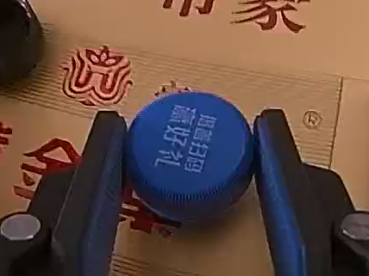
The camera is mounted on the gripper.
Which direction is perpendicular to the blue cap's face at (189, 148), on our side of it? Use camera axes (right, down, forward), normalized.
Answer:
(-0.08, -0.42, -0.90)
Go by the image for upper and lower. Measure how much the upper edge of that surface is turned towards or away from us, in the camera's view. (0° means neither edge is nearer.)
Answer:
24 deg away
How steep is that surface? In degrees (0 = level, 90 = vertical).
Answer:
1 deg
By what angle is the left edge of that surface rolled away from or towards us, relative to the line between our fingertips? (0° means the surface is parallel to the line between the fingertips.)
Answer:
4 deg away
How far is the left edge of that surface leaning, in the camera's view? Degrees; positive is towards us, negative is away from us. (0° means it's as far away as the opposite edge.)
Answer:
-4
